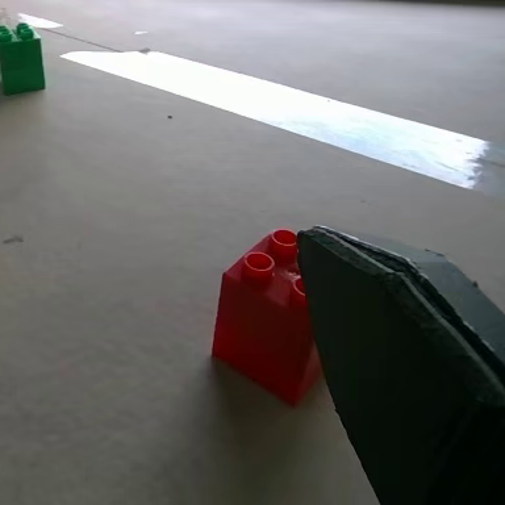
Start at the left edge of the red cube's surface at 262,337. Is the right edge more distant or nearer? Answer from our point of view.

nearer

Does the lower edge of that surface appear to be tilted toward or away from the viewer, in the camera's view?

away

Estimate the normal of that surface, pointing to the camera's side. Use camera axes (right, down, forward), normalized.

x=-0.51, y=0.47, z=-0.72

